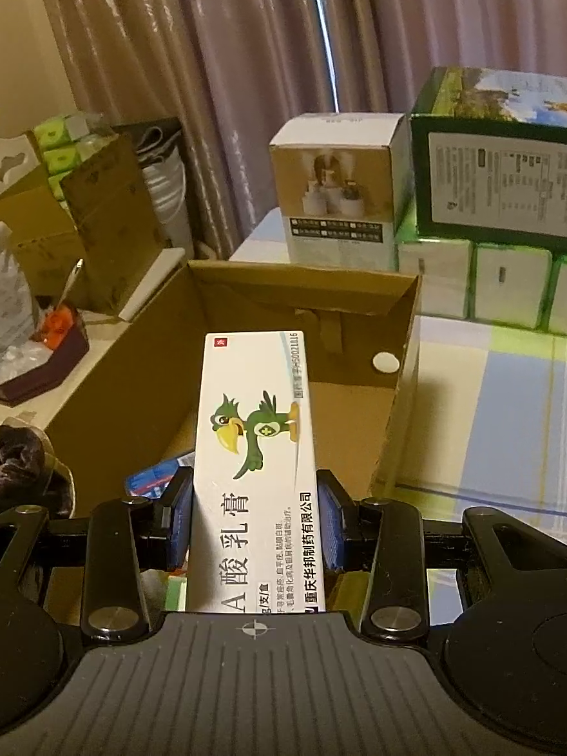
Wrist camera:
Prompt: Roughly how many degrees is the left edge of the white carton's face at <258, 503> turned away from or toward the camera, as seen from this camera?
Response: away from the camera by 3°

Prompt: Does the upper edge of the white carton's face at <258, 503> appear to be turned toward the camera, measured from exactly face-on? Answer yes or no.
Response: no

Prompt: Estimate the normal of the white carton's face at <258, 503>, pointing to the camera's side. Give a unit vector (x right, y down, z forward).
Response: x=-0.01, y=-0.61, z=-0.79

